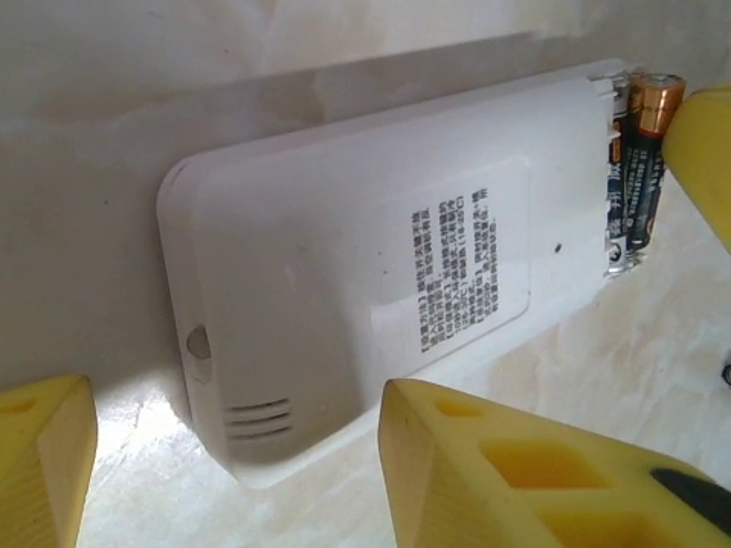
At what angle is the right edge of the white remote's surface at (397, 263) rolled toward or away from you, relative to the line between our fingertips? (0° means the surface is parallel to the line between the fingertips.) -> 29° away
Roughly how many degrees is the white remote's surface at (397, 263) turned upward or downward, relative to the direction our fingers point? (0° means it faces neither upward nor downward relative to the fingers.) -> 18° up
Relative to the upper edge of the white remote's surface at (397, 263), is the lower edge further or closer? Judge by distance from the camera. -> Further
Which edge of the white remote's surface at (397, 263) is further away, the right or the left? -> Right
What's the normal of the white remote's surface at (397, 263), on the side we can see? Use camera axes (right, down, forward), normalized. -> (0.65, 0.24, -0.72)
